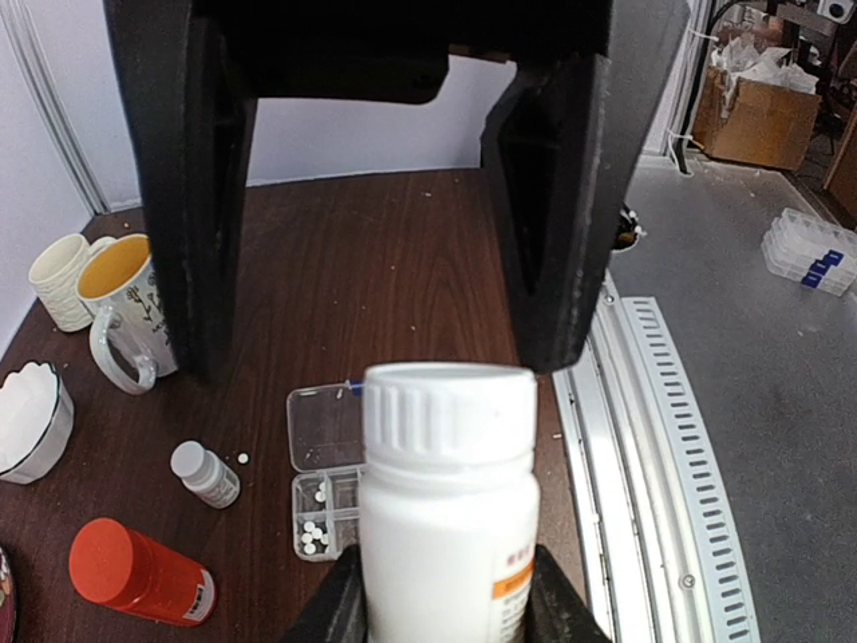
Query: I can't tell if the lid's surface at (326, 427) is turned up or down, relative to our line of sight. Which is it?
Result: Up
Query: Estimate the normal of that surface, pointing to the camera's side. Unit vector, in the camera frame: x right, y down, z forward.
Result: x=-0.06, y=-0.66, z=-0.75
